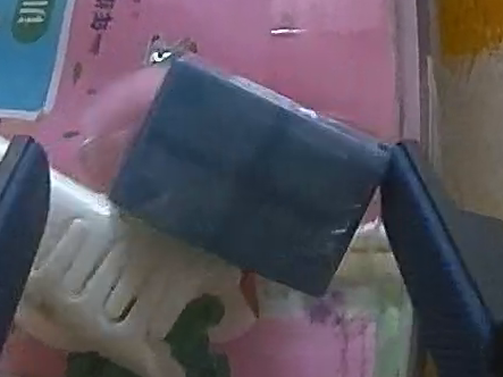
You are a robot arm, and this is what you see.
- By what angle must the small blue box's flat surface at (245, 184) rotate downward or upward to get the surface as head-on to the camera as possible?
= Turn it up by 9°.
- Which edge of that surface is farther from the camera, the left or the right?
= Left.
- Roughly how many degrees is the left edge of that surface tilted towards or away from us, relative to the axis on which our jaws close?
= Away by 13°.
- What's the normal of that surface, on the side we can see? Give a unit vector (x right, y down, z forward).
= [-0.17, 0.16, -0.97]
